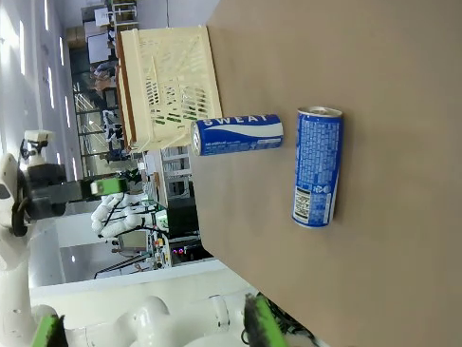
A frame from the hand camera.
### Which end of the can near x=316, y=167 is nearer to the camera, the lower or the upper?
the upper end

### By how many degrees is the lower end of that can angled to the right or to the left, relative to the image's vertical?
to the left by 5 deg

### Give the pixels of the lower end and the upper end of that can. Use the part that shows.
x=309, y=227 and x=320, y=106

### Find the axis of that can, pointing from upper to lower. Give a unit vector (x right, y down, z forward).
(-0.01, 0.95, 0.32)

